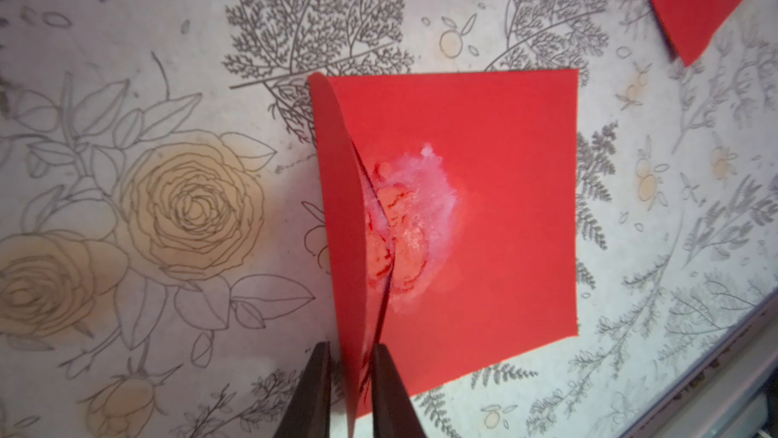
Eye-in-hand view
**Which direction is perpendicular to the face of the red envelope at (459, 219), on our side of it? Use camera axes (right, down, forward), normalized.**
[0.41, 0.16, -0.90]

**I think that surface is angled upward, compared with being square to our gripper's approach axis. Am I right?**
Yes.

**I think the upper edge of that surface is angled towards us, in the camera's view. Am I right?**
Yes.

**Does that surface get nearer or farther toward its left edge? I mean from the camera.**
Nearer.

